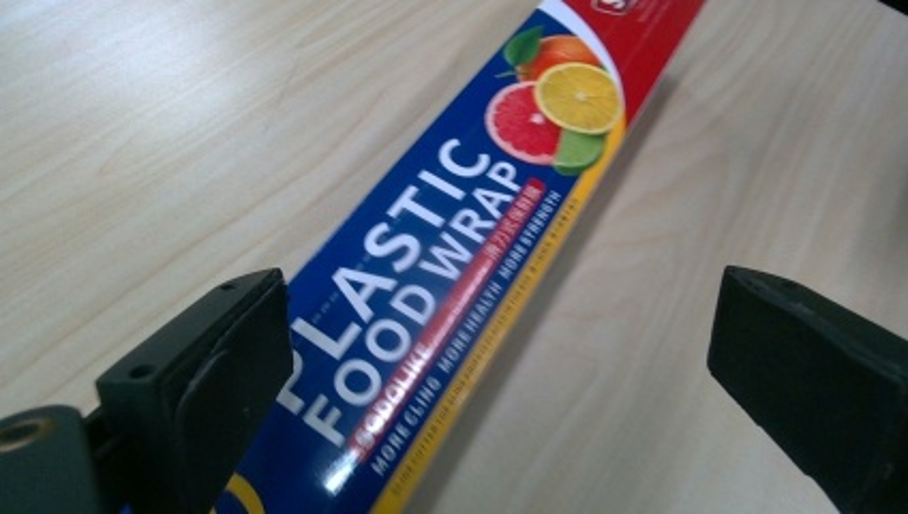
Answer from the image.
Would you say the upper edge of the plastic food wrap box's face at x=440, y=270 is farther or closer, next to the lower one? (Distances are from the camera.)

farther

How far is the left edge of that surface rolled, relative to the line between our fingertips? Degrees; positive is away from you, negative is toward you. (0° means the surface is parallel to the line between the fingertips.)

-5

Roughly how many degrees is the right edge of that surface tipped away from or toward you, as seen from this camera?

4 degrees away

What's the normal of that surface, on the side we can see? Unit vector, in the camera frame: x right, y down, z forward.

[0.09, -0.37, -0.92]

